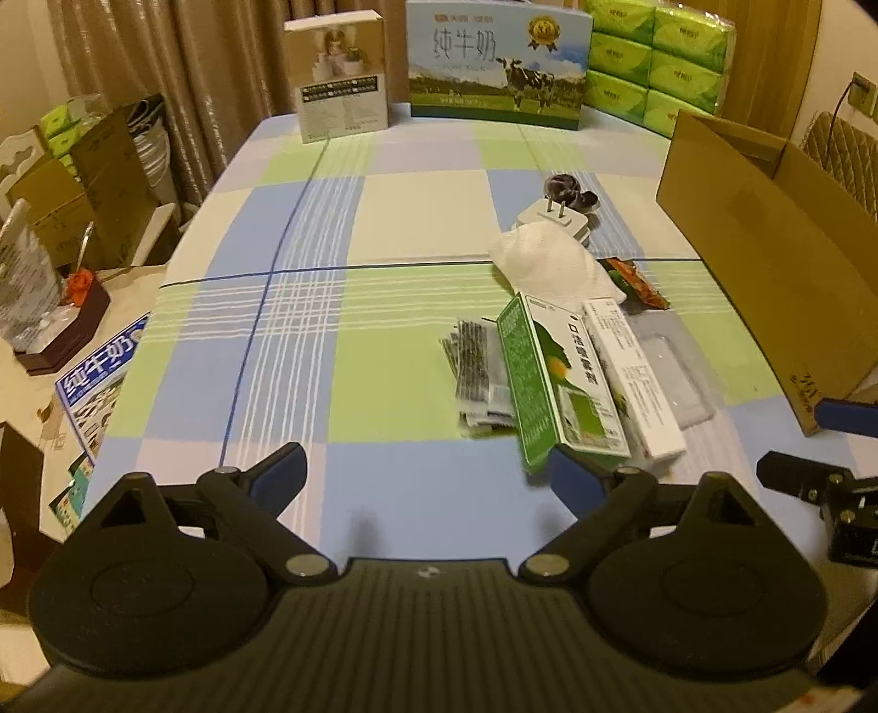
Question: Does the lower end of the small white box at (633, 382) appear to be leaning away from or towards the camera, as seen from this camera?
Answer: towards

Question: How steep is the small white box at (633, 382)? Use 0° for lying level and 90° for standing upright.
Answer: 0 degrees

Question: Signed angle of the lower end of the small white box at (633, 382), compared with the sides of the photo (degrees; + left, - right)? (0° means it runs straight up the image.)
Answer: -21

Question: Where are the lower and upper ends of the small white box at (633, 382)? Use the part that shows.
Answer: (663, 470) and (596, 296)

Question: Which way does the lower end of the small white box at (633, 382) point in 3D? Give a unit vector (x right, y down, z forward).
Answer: x=0.08, y=0.79, z=-0.61

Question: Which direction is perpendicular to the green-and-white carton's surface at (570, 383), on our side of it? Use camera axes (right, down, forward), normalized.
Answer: x=0.43, y=-0.59, z=-0.68

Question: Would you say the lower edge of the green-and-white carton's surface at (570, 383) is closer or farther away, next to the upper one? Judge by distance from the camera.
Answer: closer

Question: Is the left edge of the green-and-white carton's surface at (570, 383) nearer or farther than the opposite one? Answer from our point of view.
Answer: nearer

